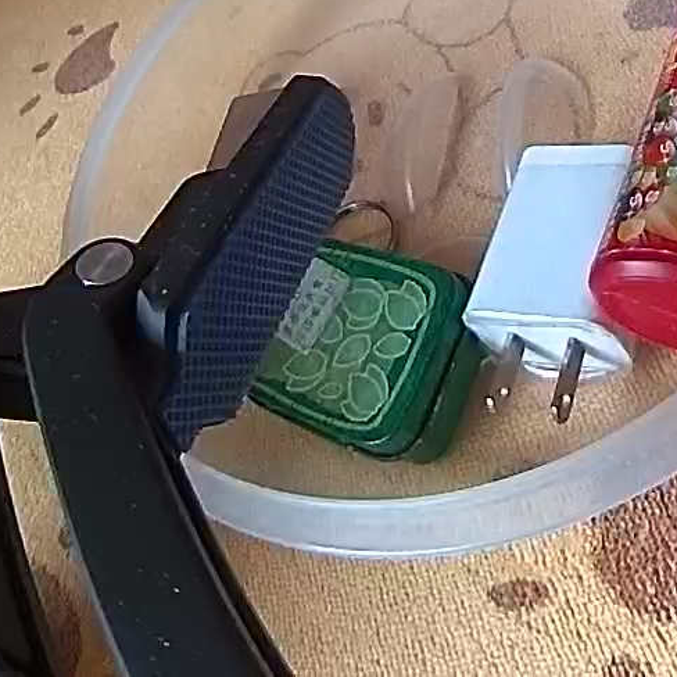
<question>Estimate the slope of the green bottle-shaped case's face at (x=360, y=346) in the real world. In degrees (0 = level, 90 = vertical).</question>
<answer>5 degrees.</answer>
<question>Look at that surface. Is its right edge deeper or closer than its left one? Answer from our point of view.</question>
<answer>Closer.</answer>
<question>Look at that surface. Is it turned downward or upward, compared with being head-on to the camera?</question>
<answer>Up.</answer>
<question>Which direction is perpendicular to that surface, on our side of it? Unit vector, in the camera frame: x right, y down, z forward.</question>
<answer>[-0.56, -0.35, -0.75]</answer>
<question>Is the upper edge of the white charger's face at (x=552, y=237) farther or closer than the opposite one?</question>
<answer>Farther.</answer>
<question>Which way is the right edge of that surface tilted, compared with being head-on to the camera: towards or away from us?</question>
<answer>Towards.</answer>
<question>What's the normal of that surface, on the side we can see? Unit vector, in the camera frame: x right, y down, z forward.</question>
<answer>[-0.52, -0.47, -0.71]</answer>
